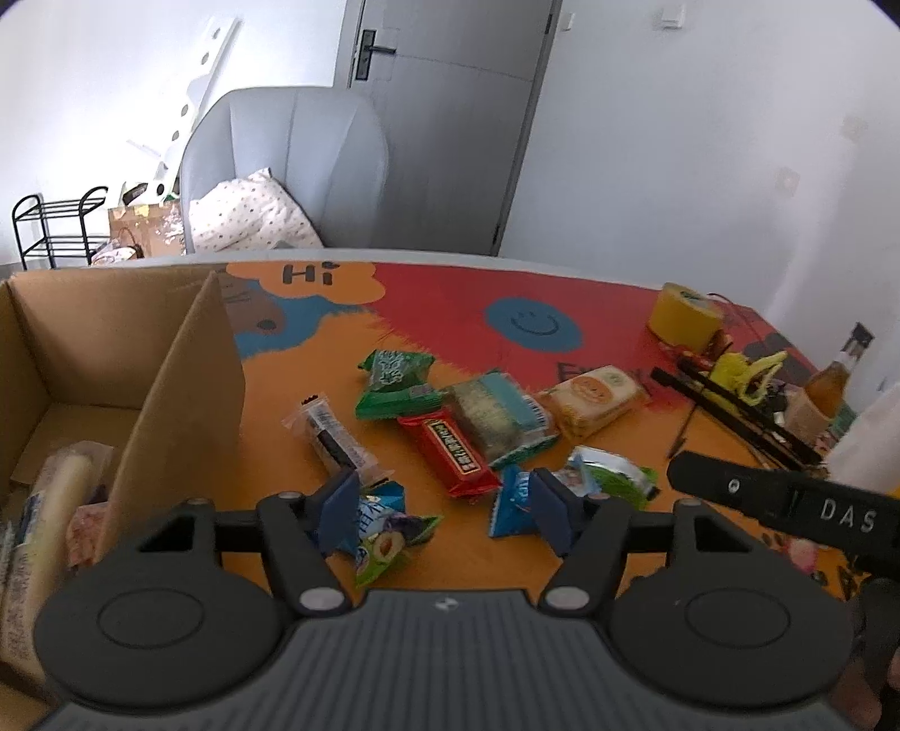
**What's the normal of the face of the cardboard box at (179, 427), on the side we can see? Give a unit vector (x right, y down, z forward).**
[0.98, -0.04, 0.19]

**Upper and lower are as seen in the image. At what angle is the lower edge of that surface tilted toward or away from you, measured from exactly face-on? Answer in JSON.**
{"direction": "toward", "degrees": 3}

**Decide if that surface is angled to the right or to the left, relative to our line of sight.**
Right.

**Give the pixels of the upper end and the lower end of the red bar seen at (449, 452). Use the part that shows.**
(417, 403) and (481, 501)

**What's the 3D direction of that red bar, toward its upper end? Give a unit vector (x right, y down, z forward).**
[-0.48, -0.62, 0.62]

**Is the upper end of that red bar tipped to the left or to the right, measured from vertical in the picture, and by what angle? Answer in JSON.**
{"direction": "left", "degrees": 33}

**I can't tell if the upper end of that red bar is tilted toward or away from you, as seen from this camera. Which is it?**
Away.

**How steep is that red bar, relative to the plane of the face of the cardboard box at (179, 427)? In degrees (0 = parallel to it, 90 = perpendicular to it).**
19°.

